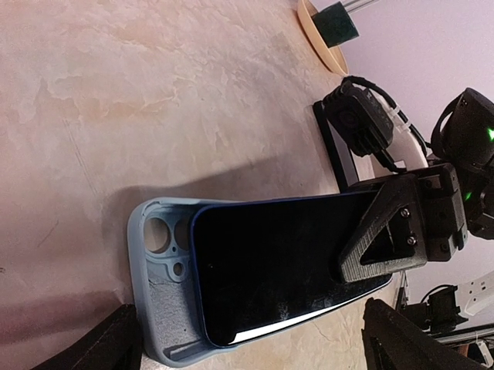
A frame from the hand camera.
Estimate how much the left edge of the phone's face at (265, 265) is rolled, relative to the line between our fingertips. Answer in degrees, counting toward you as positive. 26
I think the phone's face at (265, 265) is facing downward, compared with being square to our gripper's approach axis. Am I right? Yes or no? No.
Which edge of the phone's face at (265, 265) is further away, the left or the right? Right.
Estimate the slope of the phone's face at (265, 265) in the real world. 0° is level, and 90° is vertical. 26 degrees.
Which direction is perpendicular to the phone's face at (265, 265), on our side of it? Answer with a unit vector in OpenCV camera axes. [0.43, -0.21, -0.88]
